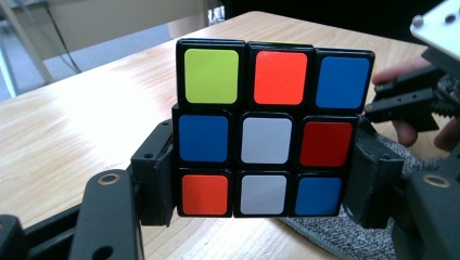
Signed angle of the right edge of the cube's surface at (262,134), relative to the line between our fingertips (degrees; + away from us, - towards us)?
-1
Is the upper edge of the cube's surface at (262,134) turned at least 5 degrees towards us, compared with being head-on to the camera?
yes
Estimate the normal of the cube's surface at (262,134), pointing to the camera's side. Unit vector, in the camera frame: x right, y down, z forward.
x=-0.01, y=0.26, z=-0.97
